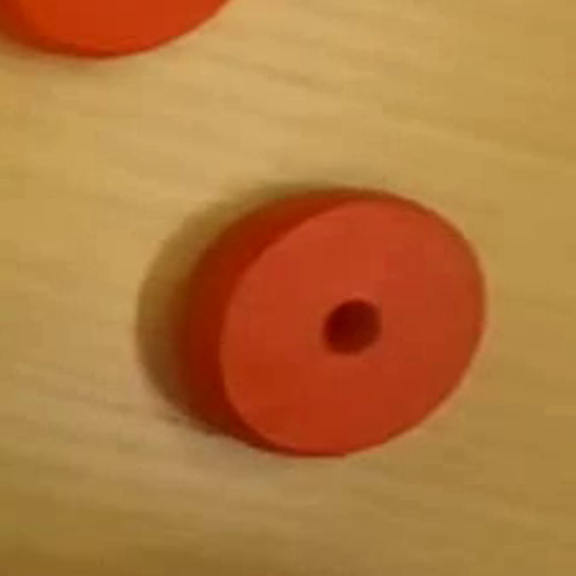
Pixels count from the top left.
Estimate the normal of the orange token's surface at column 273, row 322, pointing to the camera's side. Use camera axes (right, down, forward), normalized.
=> [0.52, 0.18, -0.83]
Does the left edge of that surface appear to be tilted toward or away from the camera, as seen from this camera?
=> Toward.
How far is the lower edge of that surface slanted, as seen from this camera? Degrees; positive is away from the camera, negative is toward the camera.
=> 13
